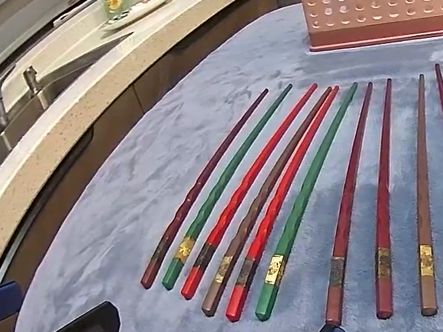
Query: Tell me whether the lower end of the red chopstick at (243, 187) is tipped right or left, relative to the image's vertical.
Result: Left
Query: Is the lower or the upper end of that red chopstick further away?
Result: Upper
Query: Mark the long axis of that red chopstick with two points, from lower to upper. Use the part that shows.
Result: (185, 298) and (316, 83)
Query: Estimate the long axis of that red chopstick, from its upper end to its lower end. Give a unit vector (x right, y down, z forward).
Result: x=-0.49, y=0.64, z=-0.59
